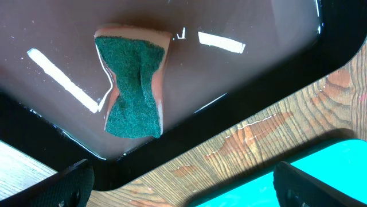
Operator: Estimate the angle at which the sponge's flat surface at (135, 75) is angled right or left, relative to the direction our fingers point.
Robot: 4 degrees right
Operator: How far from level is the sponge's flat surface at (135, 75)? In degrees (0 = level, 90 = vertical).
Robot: 5 degrees
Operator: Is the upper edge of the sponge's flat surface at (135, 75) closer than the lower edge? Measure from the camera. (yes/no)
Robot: yes
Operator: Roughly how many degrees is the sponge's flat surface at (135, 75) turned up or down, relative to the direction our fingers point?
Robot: 5 degrees down
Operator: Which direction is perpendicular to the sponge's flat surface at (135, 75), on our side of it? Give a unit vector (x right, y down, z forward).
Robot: x=0.06, y=0.52, z=-0.85
